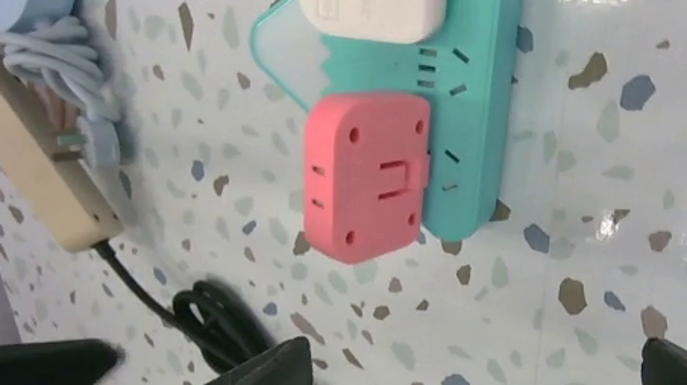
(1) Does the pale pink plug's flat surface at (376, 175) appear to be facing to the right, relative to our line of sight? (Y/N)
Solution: Y
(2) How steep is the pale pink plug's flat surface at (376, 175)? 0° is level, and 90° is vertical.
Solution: 82°
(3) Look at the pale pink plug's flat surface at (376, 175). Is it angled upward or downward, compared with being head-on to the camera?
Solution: Downward
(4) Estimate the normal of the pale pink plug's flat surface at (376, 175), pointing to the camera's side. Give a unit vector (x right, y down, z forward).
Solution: x=0.66, y=0.25, z=-0.71
